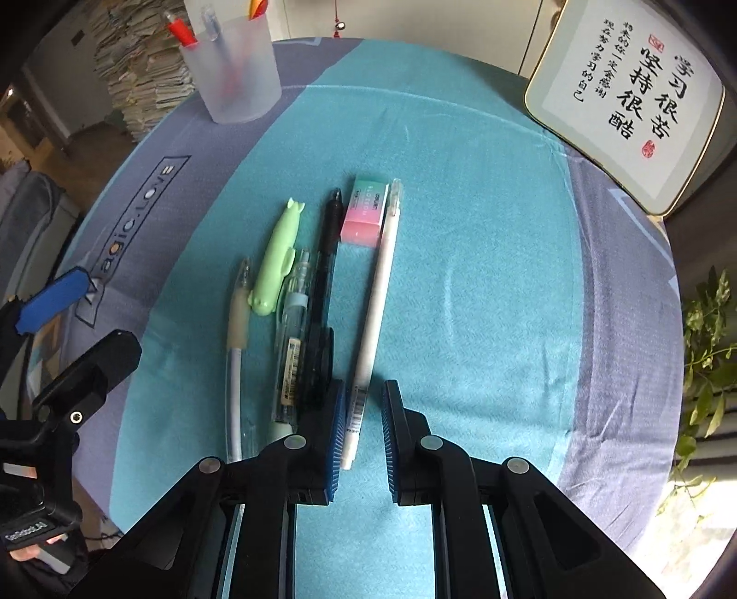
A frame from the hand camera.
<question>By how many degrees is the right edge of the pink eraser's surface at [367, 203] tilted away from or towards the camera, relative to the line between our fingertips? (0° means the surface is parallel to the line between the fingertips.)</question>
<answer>1° towards.</answer>
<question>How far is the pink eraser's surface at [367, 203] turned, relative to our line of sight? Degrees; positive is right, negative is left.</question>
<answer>0</answer>
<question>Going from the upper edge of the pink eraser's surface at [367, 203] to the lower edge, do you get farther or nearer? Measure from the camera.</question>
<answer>Nearer.</answer>
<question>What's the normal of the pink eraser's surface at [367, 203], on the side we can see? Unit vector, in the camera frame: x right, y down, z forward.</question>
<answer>x=0.00, y=-0.35, z=-0.93</answer>
